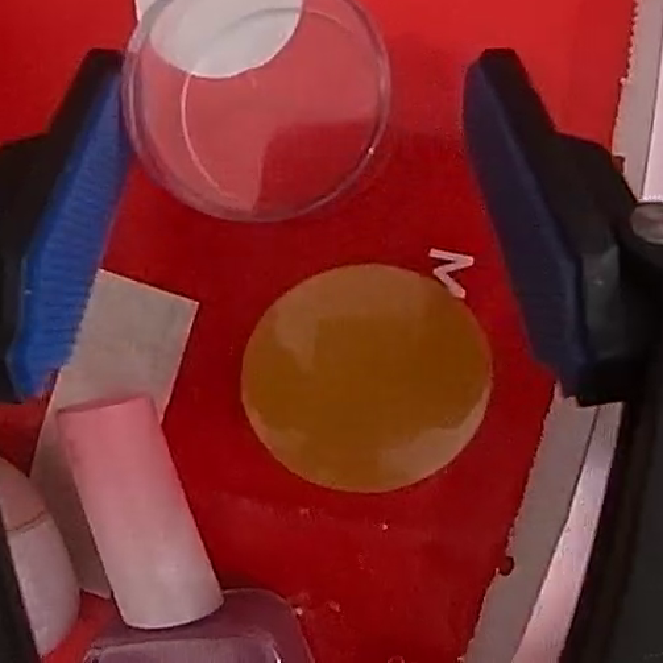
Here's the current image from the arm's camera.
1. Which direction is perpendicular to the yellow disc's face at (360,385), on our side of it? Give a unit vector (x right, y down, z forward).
[-0.03, 0.15, -0.99]
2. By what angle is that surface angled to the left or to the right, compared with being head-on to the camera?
0°
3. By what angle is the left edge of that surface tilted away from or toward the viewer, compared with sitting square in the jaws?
Away from the viewer by 4°
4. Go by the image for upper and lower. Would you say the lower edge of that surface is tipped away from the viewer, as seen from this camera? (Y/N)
Y
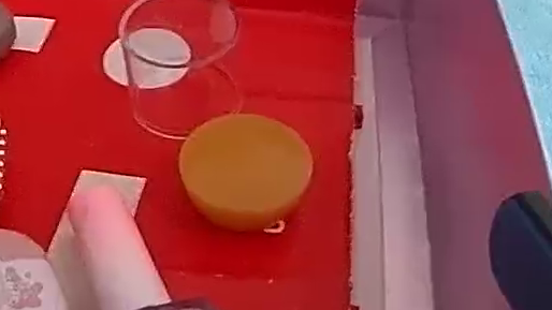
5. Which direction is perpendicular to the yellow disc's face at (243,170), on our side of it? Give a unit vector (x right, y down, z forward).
[0.08, -0.64, -0.76]
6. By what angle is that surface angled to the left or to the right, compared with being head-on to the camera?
To the right by 3°
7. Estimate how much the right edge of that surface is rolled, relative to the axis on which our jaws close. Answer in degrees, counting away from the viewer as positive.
1
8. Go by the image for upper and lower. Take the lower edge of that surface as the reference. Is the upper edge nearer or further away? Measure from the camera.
Further away
